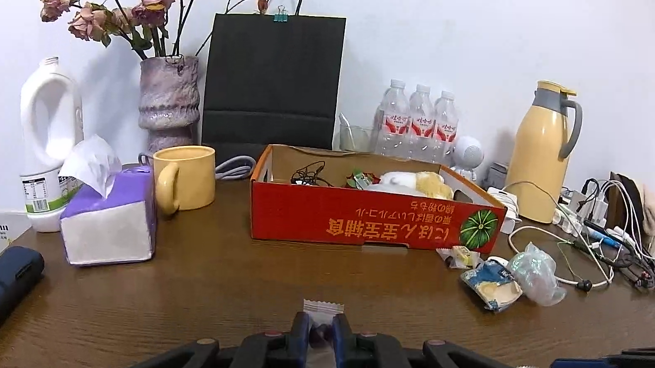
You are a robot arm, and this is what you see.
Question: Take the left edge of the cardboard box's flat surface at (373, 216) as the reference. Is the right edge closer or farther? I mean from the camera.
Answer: Farther.

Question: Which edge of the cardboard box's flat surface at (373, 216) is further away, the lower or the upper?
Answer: Lower.

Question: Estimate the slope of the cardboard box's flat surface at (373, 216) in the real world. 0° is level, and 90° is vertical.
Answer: 88°.

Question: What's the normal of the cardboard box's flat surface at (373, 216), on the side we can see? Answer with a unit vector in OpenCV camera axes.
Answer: [0.08, 0.34, -0.94]

